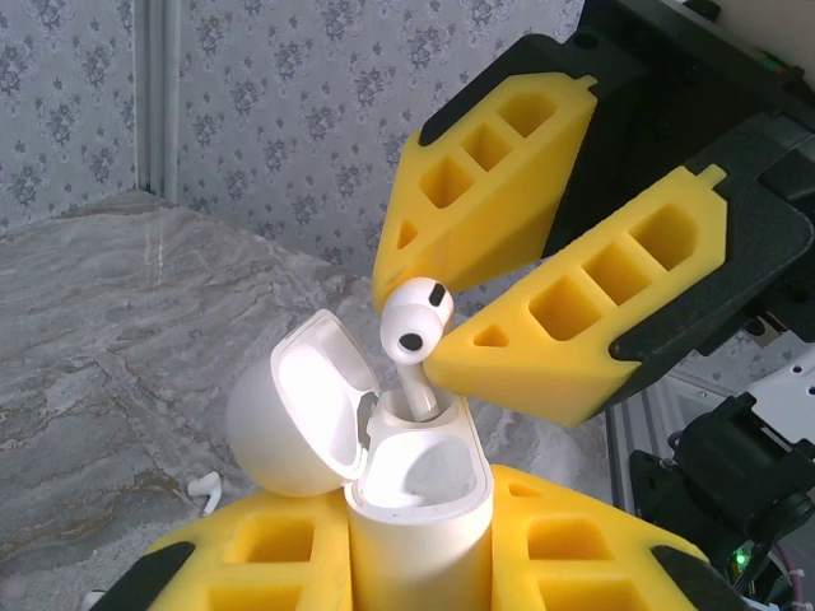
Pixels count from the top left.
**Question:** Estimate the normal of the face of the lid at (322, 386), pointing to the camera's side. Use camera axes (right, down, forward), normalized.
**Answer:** x=0.72, y=-0.59, z=-0.36

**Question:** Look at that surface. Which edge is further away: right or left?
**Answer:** right

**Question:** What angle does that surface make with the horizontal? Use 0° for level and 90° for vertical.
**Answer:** 31°

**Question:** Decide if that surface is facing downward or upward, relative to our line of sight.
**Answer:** up

